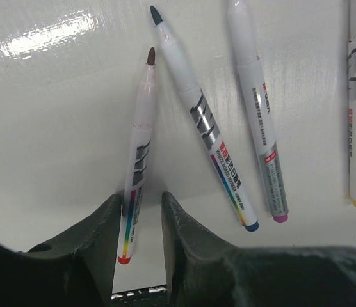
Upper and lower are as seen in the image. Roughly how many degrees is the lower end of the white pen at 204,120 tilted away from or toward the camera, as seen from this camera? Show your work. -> Ends: lower 253,231; upper 151,6
Axis, upper to lower (right, down, forward): (0.42, 0.79, 0.44)
Result: 27° away
